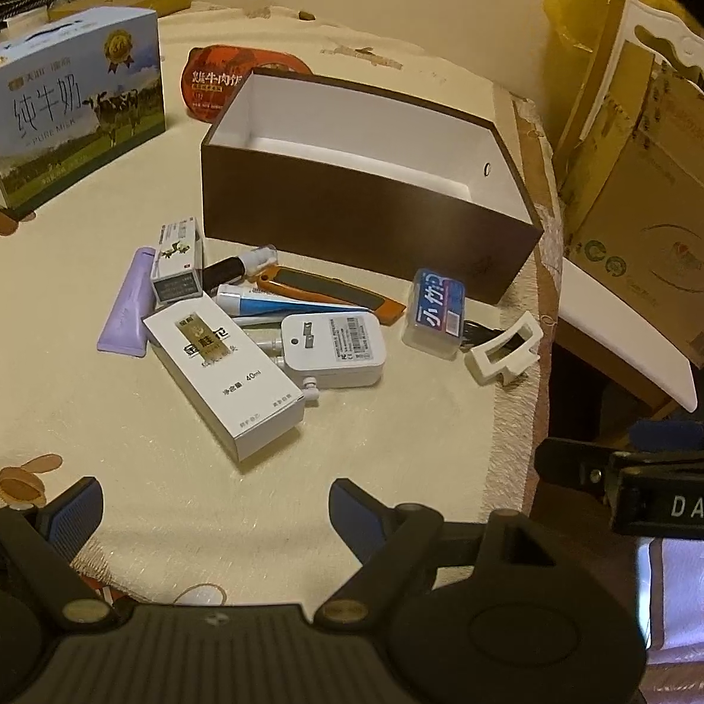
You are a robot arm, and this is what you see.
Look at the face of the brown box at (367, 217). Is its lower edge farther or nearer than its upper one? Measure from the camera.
farther

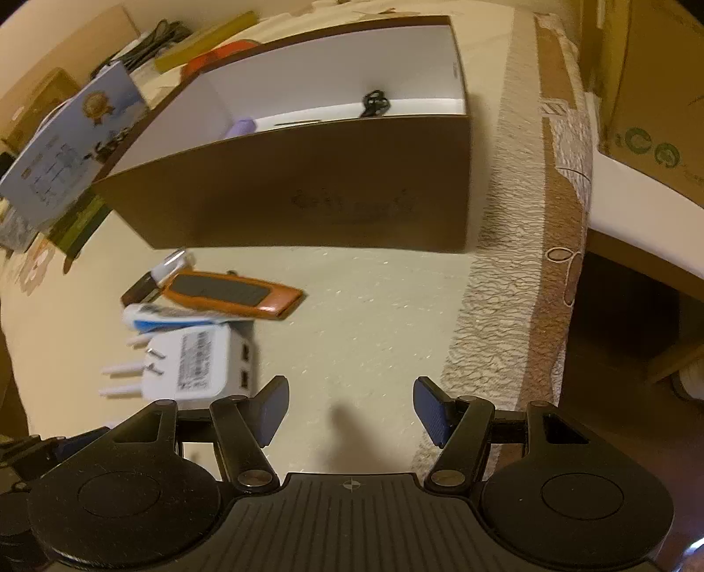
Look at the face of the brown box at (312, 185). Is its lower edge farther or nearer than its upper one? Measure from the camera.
farther

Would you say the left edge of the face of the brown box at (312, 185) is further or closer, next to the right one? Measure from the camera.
further

